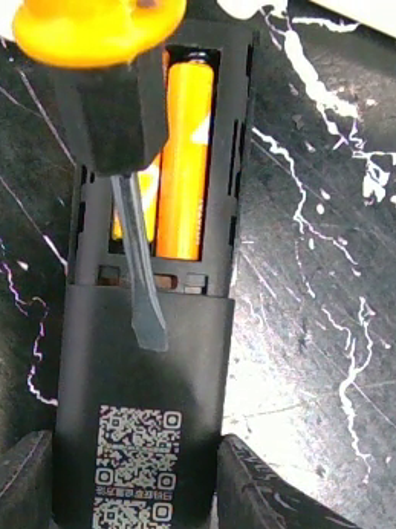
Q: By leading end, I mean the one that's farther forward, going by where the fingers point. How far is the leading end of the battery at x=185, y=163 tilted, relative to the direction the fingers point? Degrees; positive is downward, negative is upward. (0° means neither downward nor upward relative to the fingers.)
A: -47
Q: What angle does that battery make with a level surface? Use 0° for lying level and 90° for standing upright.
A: 1 deg
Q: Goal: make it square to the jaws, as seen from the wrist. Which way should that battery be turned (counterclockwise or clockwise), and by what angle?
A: Turn it 5 deg CCW
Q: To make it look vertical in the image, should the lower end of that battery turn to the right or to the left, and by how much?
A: Turn it 5 deg right
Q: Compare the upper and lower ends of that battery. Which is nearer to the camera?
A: Lower
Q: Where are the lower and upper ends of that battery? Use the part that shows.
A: x=177, y=259 and x=193, y=58
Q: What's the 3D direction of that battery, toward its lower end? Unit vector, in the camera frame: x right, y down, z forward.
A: (-0.08, 0.99, -0.07)
